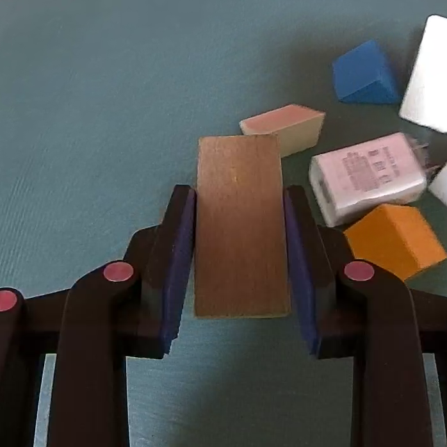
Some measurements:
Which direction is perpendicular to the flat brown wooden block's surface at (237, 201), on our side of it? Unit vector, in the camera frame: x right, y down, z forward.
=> (-0.03, -0.30, -0.95)
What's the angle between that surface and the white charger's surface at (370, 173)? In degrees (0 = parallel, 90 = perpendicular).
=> 4°
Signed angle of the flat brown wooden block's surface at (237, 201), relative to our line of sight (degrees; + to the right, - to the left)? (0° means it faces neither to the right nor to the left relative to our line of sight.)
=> 0
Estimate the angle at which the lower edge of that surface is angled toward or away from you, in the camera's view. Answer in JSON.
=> {"direction": "toward", "degrees": 21}
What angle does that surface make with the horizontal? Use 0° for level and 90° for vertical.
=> 5°
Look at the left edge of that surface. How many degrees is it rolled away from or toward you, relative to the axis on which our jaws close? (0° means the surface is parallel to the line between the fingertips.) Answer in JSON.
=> {"direction": "none", "degrees": 0}
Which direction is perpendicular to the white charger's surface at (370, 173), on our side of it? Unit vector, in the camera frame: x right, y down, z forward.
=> (-0.09, -0.36, -0.93)
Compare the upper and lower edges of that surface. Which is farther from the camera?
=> upper
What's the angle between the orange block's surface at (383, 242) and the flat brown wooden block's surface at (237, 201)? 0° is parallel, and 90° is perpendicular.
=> 44°
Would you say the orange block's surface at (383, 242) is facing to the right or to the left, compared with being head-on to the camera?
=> left
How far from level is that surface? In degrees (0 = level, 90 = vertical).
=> 44°
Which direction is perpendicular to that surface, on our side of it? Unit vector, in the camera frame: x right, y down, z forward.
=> (-0.70, -0.05, -0.71)
